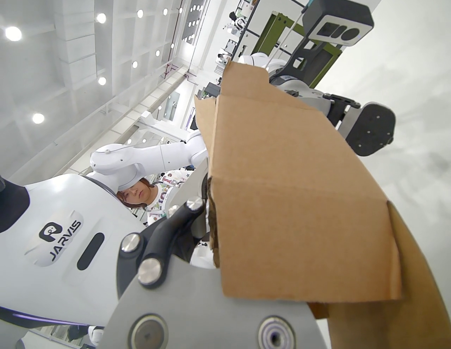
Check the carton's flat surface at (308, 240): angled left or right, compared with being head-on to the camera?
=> Right.
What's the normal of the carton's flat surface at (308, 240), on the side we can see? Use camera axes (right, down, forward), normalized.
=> [0.08, -0.25, -0.96]
